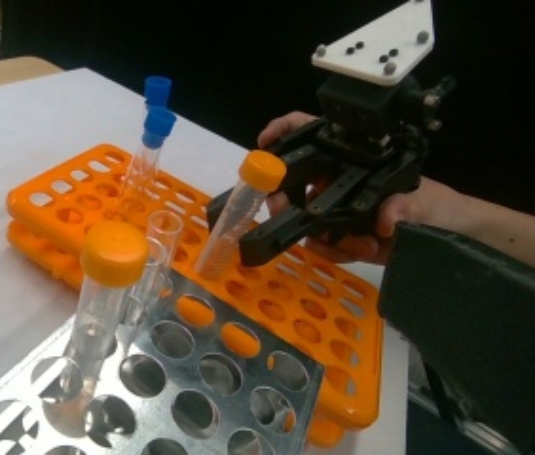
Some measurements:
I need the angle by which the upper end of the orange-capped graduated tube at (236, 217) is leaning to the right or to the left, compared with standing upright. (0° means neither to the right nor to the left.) 2 deg to the right
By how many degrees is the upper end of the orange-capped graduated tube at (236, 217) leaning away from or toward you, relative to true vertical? 7 deg toward me
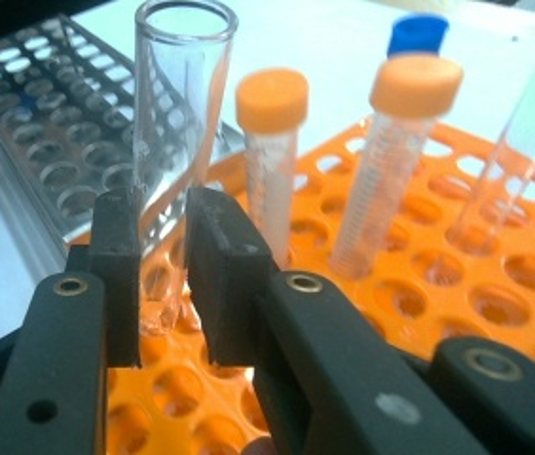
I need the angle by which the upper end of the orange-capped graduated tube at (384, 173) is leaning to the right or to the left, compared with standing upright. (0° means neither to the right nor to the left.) 0 deg
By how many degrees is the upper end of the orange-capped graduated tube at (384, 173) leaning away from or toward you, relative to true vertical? 2 deg away from me
